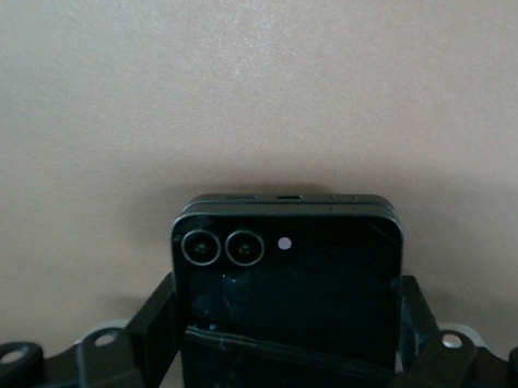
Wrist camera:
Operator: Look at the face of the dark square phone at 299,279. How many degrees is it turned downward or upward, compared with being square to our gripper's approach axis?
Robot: Down by 6°
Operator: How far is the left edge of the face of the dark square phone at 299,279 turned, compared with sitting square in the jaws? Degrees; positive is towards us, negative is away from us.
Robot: 1
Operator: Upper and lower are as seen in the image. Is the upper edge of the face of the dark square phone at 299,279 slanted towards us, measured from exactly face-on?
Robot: Yes
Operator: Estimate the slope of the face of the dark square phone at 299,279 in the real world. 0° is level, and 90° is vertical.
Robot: 8°
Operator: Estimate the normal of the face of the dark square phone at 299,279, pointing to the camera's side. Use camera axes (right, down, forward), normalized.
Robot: (-0.12, 0.34, -0.93)
